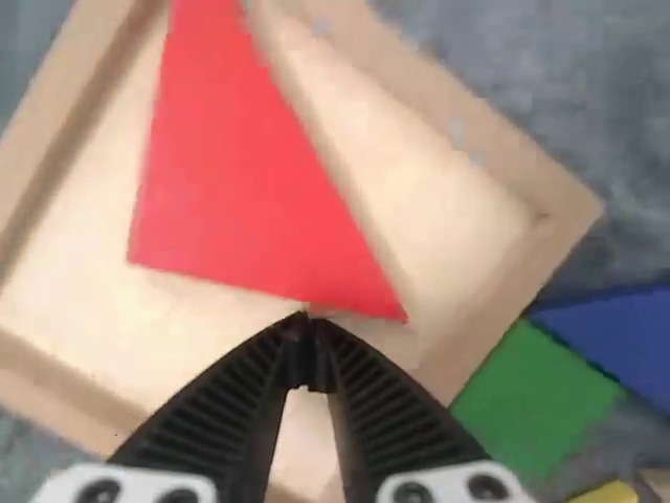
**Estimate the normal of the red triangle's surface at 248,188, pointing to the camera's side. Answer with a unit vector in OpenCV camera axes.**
(0.09, 0.16, -0.98)

